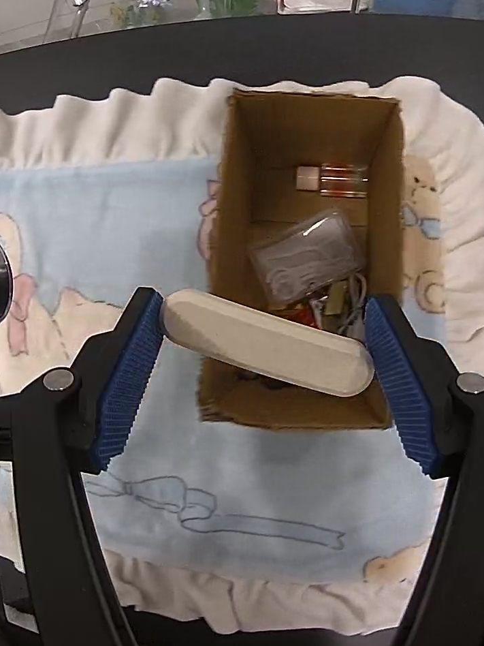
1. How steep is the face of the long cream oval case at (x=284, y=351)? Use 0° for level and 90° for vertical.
15 degrees
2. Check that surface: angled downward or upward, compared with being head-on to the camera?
down
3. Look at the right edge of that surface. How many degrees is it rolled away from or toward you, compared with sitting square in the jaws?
6 degrees toward
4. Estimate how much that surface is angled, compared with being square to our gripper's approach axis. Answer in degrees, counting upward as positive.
19
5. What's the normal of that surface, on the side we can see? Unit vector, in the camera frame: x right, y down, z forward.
(-0.15, 0.24, -0.96)
